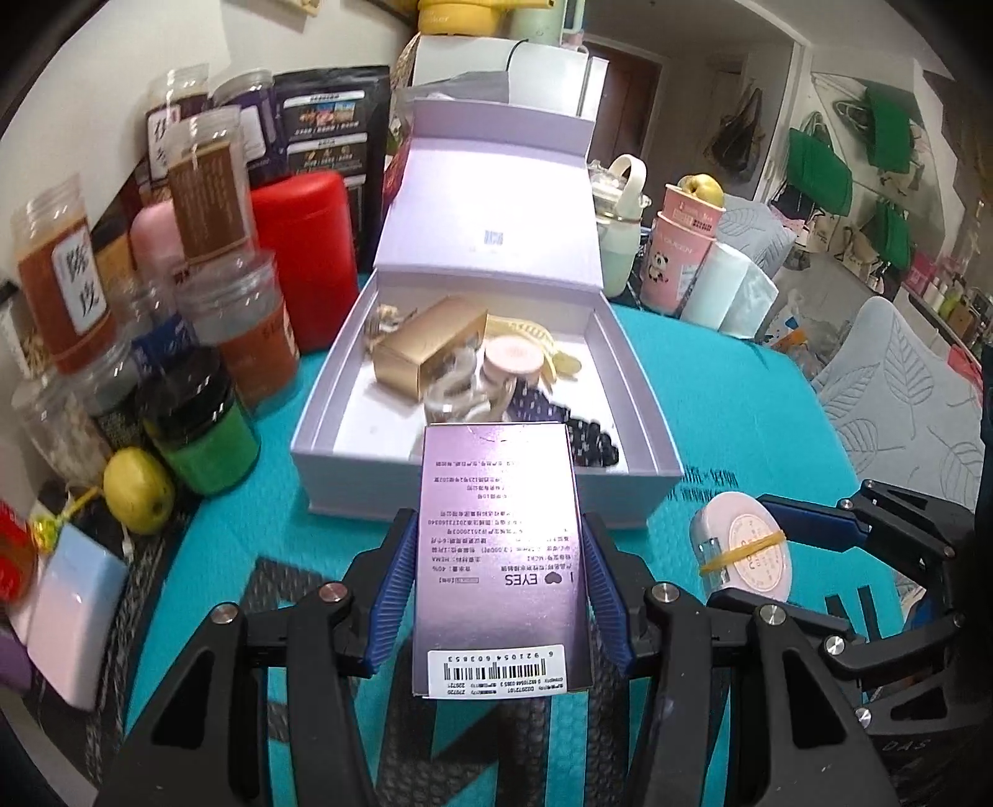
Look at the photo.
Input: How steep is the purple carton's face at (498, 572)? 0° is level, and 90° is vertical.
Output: 11°.
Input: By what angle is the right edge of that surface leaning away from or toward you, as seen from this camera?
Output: 3° away from me.
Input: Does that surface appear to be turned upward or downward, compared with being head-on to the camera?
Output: Upward.
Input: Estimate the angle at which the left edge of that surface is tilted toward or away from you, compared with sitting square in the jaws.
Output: 1° toward me.
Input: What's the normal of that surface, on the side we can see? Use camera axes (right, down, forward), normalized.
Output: (0.04, -0.60, -0.80)
